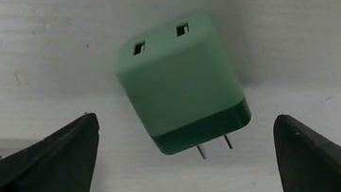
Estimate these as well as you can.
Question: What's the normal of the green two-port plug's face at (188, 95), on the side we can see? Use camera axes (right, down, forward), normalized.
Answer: (0.02, 0.49, -0.87)

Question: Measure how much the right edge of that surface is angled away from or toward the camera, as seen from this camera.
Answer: 4 degrees away

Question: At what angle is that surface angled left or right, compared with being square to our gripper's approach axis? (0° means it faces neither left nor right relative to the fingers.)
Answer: 4 degrees right

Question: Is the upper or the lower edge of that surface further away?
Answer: Lower

